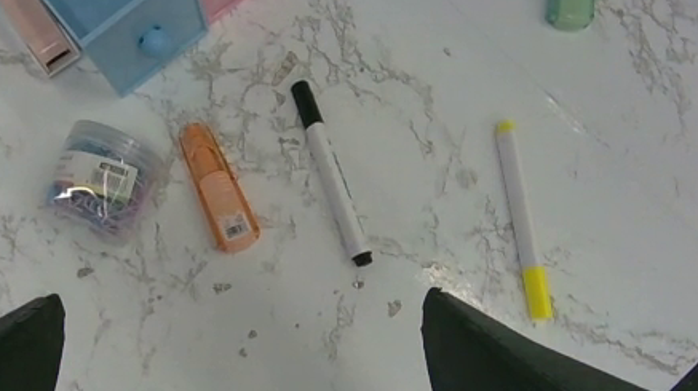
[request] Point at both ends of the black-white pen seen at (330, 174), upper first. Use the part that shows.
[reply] (298, 82) and (362, 266)
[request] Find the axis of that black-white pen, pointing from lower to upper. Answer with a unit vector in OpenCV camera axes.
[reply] x=-0.33, y=-0.92, z=0.21
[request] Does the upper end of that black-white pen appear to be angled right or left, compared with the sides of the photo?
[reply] Left.
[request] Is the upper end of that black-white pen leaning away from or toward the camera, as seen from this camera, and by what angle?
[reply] 15° away from the camera.
